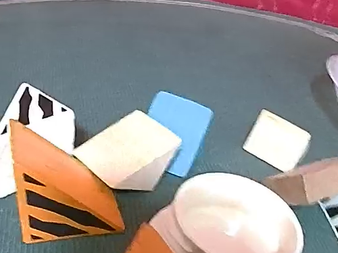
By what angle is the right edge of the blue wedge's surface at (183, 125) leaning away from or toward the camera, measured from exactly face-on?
toward by 7°
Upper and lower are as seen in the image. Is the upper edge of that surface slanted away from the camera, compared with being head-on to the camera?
yes
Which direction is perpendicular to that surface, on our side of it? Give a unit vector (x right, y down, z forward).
(-0.15, -0.30, -0.94)
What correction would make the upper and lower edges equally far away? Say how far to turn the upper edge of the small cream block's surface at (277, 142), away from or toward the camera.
turn it toward the camera by 17°
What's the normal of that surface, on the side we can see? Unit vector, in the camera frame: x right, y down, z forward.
(-0.26, -0.31, -0.92)
